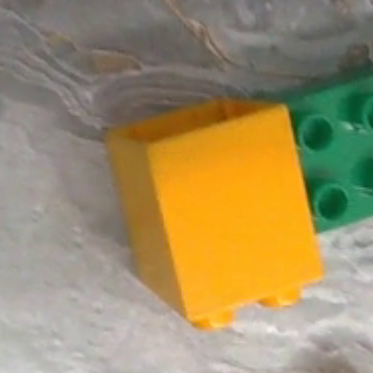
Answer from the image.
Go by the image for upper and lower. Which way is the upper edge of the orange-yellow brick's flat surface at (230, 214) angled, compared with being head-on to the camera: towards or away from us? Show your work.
Normal (right, down, forward): x=0.34, y=0.14, z=-0.93
Result: Towards us
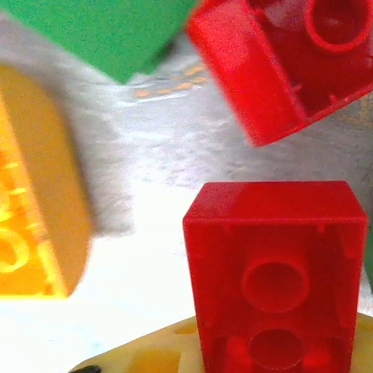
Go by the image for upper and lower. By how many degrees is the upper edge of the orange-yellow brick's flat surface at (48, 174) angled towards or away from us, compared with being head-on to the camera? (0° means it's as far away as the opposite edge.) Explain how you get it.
Normal (right, down, forward): x=0.95, y=-0.06, z=-0.30
Result: Away from us by 7°
